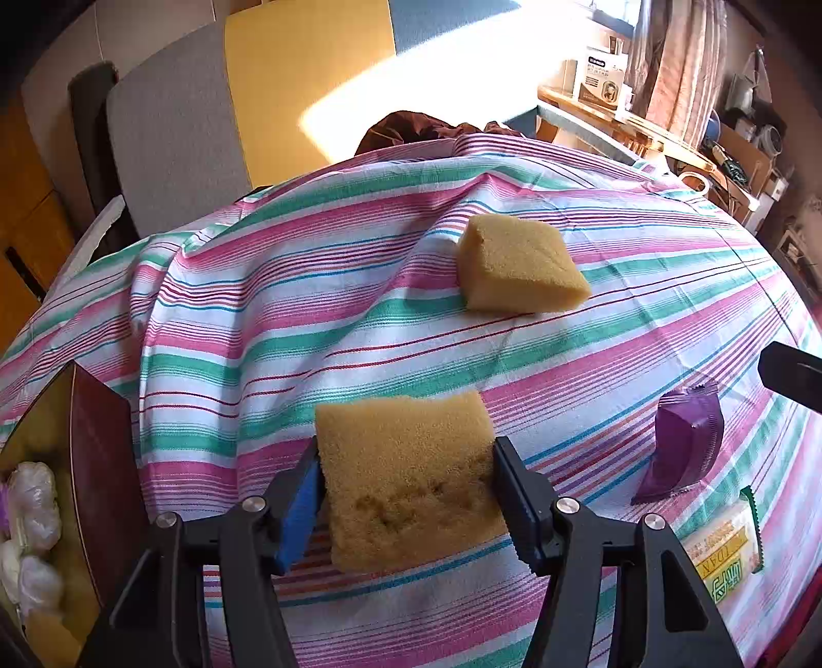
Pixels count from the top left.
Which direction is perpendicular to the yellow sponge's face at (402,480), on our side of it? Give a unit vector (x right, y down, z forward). x=0.17, y=-0.52, z=-0.84
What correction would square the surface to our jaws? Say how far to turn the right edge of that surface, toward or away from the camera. Turn it toward the camera by 9 degrees.
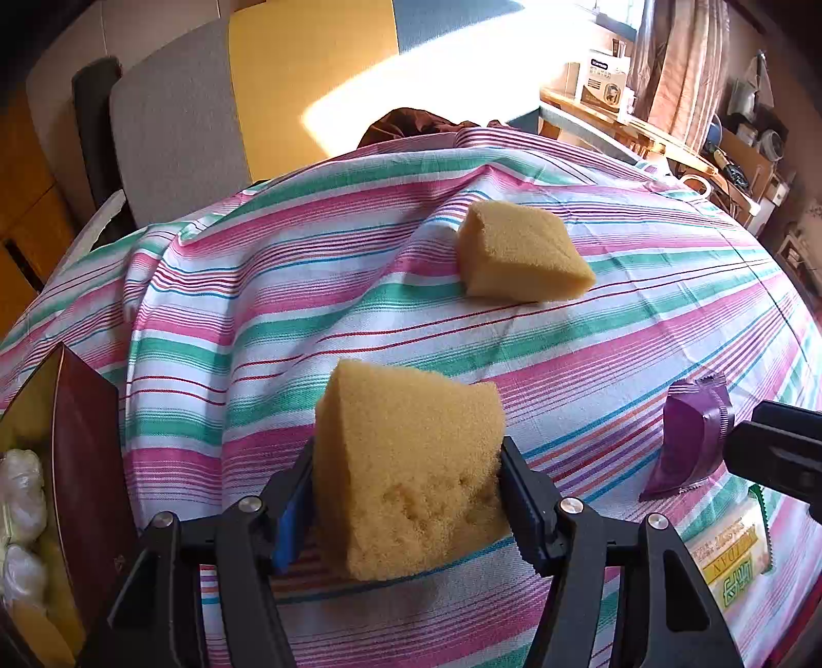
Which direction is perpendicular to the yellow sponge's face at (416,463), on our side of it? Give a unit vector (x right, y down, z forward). x=0.39, y=-0.51, z=-0.77
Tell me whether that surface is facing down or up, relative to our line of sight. Up.
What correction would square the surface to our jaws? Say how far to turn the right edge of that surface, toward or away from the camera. Turn it toward the camera by 22 degrees.
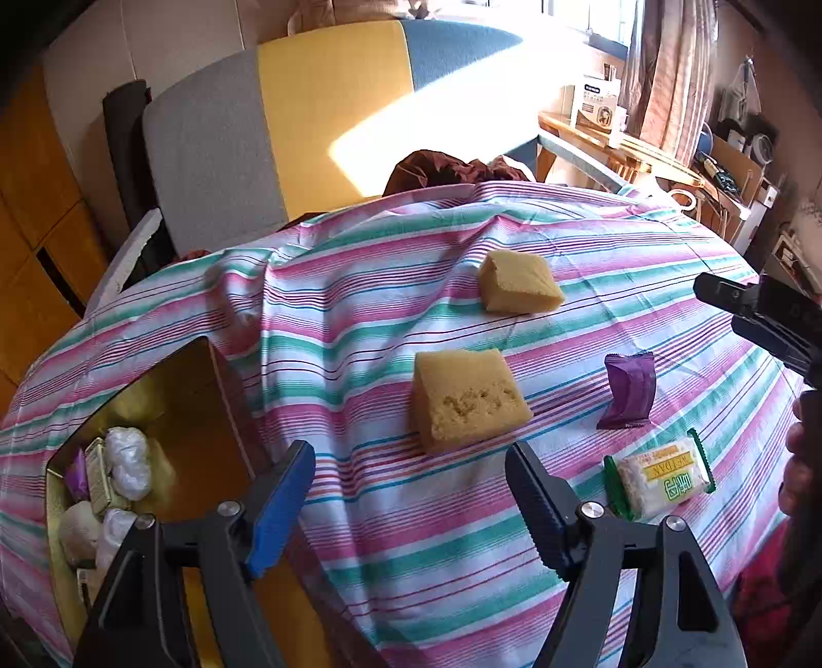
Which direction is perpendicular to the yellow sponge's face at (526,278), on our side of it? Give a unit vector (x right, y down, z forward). x=0.03, y=-0.55, z=-0.84
